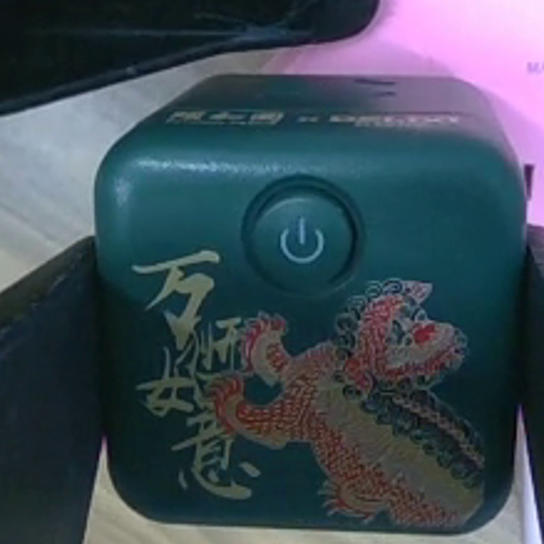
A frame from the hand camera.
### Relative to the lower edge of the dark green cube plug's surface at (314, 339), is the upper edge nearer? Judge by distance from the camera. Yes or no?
Yes

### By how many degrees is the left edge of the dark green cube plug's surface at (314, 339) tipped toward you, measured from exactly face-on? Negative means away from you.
-3

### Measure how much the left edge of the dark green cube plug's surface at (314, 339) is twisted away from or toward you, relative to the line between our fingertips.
Away by 1 degree

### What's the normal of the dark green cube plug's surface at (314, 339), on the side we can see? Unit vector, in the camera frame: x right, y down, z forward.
[-0.09, 0.35, -0.93]

